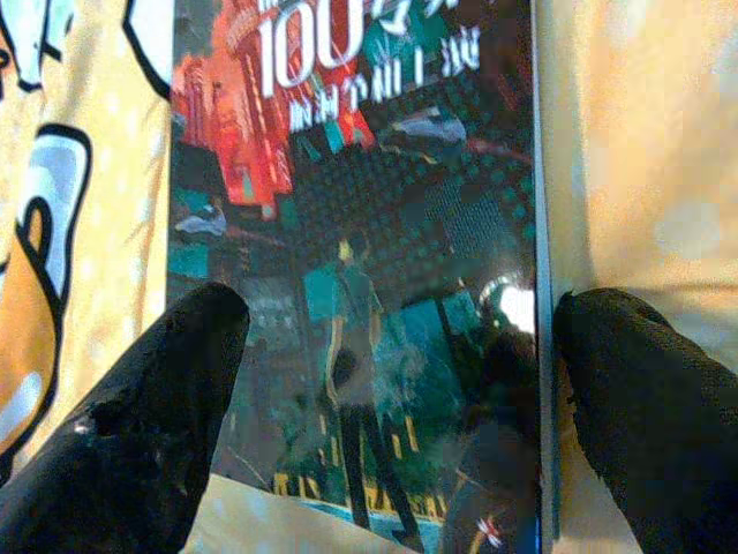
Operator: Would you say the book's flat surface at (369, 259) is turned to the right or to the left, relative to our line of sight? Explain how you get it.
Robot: Normal (right, down, forward): x=-0.62, y=0.00, z=-0.78
Result: To the left
